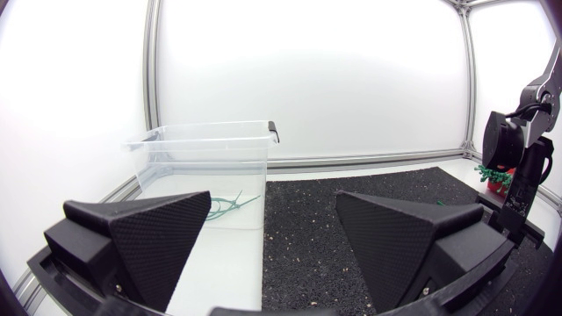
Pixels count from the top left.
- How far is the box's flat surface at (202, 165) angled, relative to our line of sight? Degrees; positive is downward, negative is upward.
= 41
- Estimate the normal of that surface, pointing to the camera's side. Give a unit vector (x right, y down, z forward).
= (0.06, 0.61, -0.79)
